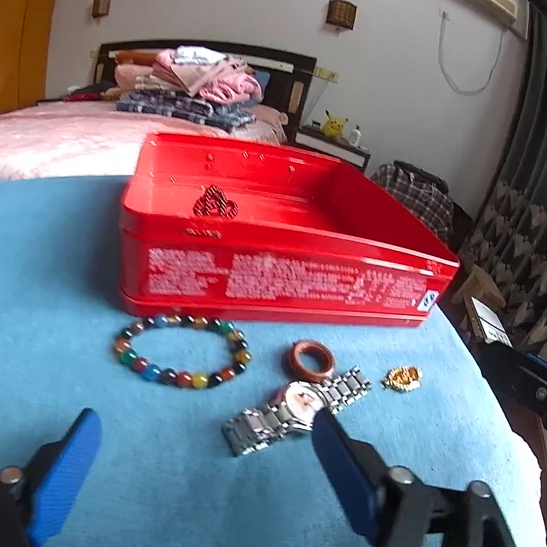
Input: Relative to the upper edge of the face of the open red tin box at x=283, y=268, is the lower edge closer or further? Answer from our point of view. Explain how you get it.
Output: Normal (right, down, forward): x=0.25, y=0.59, z=-0.77
Result: further
